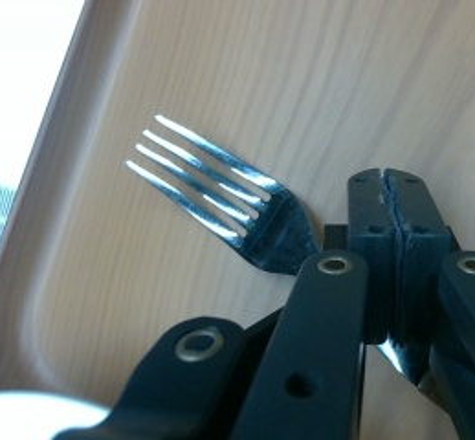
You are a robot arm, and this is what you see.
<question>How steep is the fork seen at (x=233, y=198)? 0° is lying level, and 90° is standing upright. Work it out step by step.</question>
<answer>Ends: right (x=310, y=259); left (x=145, y=128)
Axis, left to right (right, down, forward): [0.64, 0.55, -0.53]
Up: [-0.51, -0.17, -0.84]
Result: 1°</answer>
